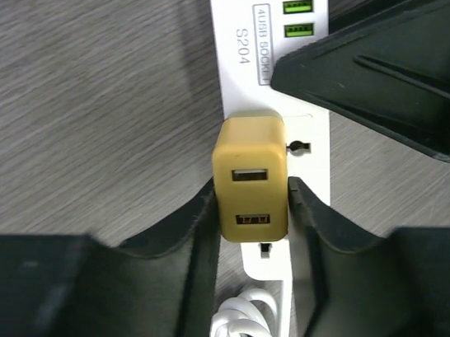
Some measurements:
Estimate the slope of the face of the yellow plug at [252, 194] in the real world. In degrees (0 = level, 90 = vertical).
22°

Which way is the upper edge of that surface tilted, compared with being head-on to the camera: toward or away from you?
toward me

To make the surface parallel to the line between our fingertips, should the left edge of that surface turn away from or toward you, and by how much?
turn it away from me by 1°

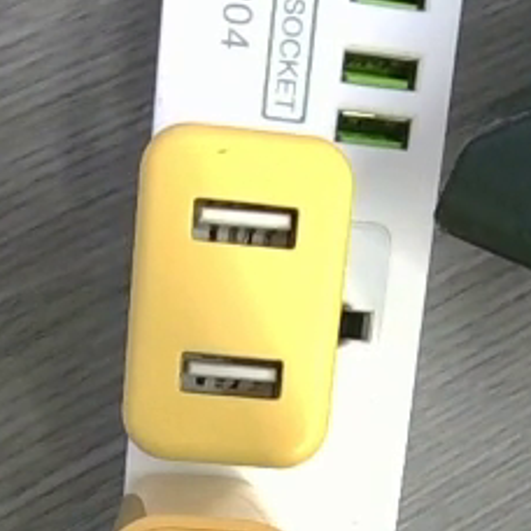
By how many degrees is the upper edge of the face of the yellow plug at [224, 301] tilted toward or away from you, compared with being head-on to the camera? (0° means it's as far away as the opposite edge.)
0°

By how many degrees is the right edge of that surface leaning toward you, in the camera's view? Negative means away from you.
-4

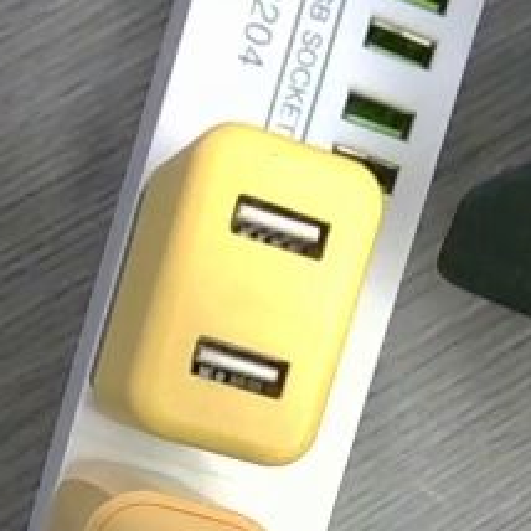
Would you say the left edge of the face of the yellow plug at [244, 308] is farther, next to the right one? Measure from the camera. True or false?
false

